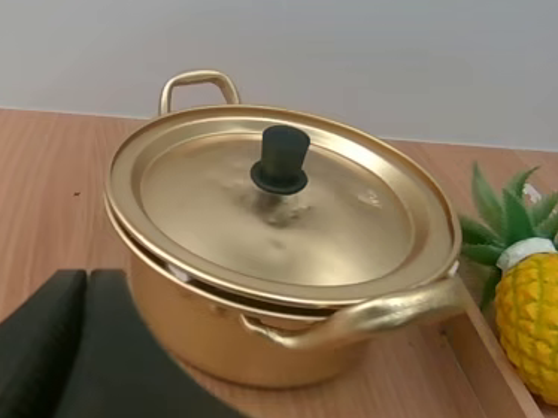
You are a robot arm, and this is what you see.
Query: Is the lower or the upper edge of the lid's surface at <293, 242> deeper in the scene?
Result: Upper
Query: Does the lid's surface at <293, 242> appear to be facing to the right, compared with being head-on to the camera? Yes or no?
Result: Yes
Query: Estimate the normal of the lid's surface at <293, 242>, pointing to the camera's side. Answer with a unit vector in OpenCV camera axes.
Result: x=0.19, y=-0.81, z=-0.55
